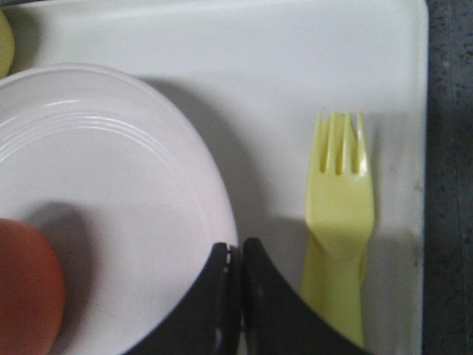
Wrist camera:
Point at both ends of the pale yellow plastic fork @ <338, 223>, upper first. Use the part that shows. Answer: <343, 113> and <333, 342>
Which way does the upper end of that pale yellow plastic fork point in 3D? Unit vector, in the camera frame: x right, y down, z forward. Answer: [0.13, -0.95, 0.30]
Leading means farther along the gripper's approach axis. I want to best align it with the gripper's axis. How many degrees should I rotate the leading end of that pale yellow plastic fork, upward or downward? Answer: Turn it 51 deg down.
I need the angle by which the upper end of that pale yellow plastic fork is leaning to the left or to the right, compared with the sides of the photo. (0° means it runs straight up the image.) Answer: 2 deg right.
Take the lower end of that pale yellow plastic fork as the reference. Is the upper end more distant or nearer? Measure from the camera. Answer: More distant.
